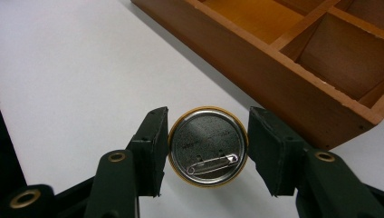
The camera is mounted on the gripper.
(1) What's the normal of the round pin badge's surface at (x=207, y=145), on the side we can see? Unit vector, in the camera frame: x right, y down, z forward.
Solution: x=-0.03, y=-0.10, z=-0.99
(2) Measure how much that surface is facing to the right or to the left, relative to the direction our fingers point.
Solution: To the left by 3 degrees.
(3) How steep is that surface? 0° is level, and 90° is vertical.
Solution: 24 degrees.
